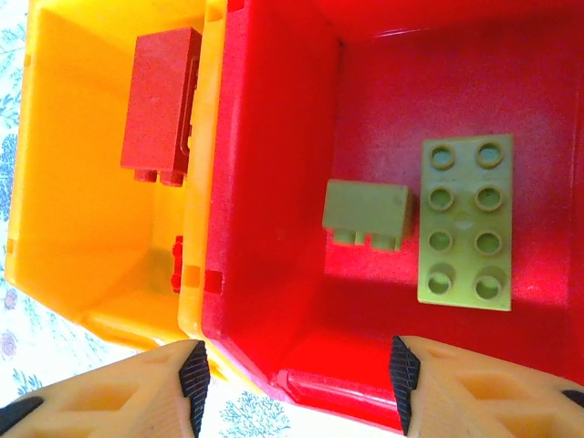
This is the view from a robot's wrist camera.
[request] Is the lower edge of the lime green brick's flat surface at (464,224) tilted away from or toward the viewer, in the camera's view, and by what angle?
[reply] 1° toward
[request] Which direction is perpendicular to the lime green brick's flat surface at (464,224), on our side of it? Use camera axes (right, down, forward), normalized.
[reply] (-0.45, -0.03, -0.89)
